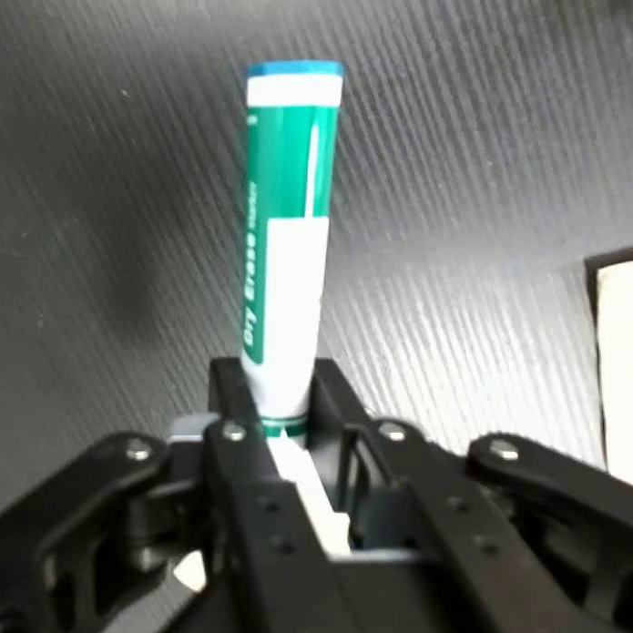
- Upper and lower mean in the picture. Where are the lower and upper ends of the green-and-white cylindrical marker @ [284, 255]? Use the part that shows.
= [272, 436] and [297, 61]
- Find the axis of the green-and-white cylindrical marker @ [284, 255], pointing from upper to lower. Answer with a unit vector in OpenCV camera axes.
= (-0.08, 0.93, 0.36)
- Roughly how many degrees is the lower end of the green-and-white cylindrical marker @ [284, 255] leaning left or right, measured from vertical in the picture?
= Left by 4 deg.
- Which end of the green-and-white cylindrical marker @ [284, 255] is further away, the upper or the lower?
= Lower.
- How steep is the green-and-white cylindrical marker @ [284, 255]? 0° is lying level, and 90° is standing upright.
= 3 deg.
